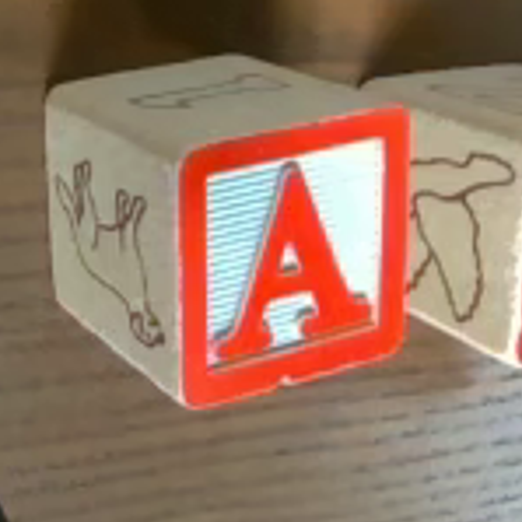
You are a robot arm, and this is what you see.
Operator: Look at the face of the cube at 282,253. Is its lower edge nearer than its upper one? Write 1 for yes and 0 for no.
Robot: 0
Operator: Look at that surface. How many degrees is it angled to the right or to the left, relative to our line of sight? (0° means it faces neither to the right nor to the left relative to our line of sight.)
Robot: 39 degrees right
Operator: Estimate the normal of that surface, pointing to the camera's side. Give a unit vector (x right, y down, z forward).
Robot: (0.58, 0.32, -0.75)
